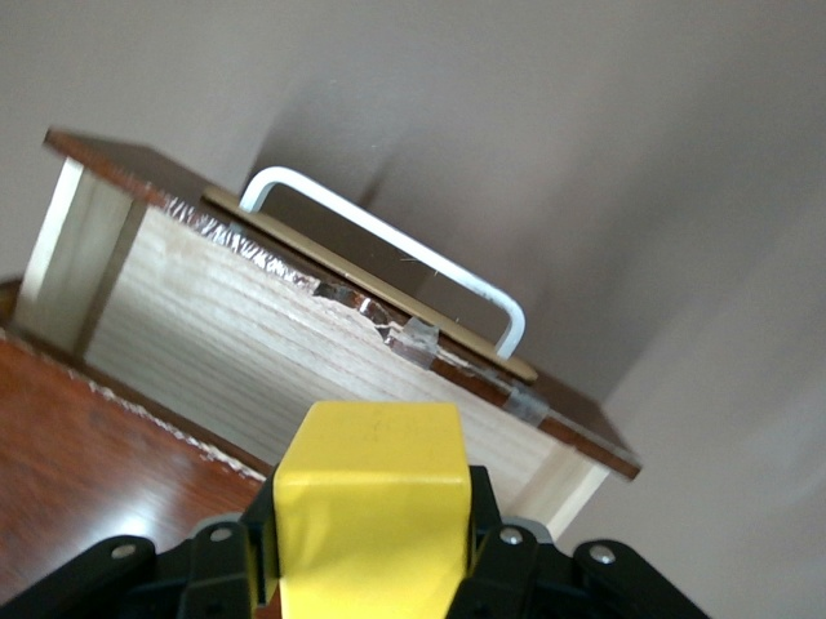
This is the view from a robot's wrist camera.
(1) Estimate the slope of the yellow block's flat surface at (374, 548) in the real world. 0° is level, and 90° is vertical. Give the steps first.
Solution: Normal (right, down, forward): [-0.01, 0.18, -0.98]
Up: [-0.09, 0.26, -0.96]
Result: 6 deg
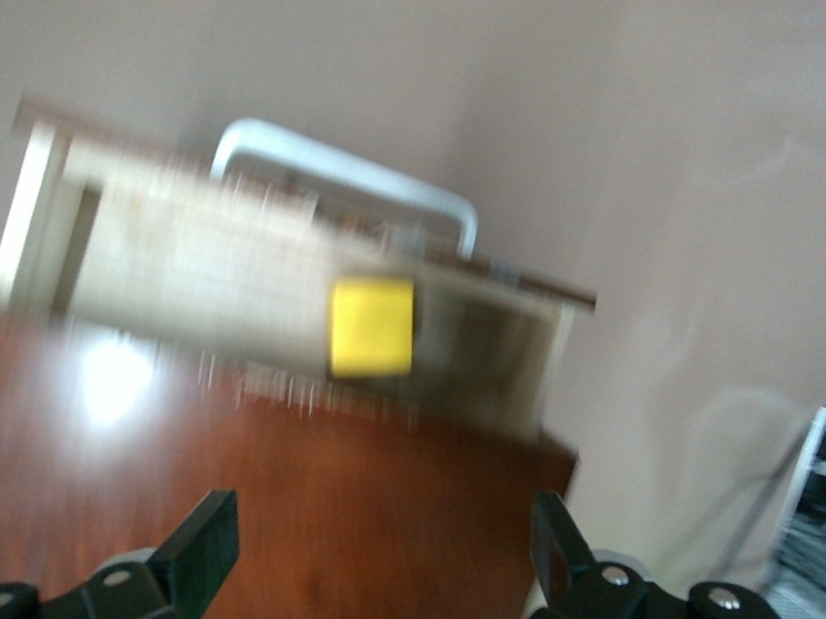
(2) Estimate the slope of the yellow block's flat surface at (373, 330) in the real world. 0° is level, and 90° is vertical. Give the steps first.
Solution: Normal (right, down, forward): [0.24, 0.03, -0.97]
Up: [0.24, 0.10, -0.97]
Result: 4 deg
